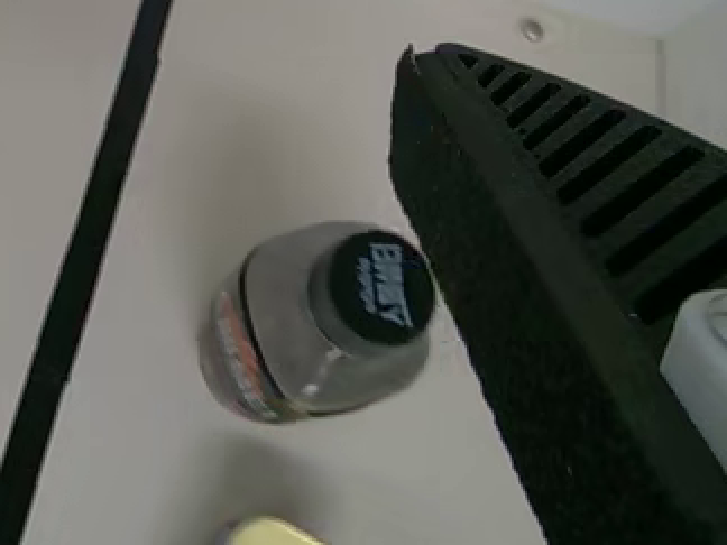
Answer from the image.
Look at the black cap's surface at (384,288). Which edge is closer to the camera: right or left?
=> the left edge
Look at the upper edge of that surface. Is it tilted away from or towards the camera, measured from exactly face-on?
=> away from the camera
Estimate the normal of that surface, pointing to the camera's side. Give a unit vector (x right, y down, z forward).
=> x=0.34, y=-0.22, z=-0.91
